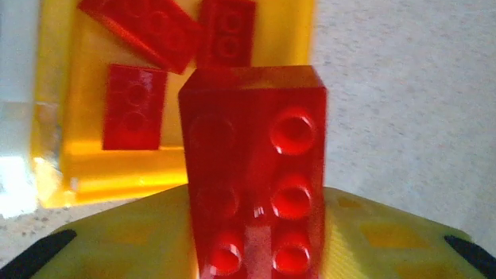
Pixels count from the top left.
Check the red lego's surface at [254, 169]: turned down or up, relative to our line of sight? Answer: down
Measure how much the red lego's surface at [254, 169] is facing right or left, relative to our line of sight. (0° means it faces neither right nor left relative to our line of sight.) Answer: 3 degrees right
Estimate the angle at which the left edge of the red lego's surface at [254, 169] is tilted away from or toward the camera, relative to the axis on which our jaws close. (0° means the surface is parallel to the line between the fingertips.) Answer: 4 degrees toward
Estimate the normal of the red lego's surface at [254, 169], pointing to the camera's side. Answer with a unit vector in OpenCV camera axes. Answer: x=0.03, y=0.39, z=-0.92
